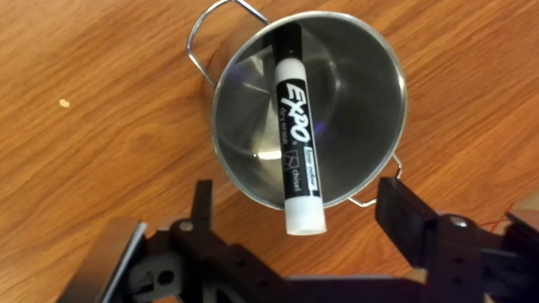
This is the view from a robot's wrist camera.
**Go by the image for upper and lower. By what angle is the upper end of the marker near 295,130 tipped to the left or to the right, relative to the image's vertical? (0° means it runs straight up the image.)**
left by 5°

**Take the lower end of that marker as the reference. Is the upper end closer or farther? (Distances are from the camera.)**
farther

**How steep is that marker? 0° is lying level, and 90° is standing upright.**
38°

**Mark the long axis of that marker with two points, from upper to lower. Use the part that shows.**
285,23 and 305,235

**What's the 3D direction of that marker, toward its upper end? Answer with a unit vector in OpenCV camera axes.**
x=-0.06, y=-0.95, z=0.30

